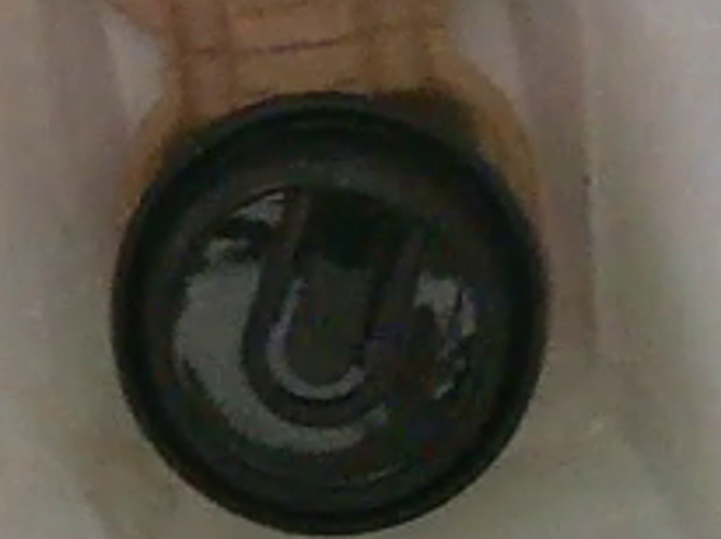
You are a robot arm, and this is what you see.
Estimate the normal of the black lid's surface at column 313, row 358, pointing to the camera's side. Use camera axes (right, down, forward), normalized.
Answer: (-0.08, 0.28, -0.96)
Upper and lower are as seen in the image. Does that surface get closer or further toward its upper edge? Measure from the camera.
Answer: Closer
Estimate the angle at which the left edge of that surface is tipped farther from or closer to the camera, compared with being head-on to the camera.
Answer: Farther by 7°
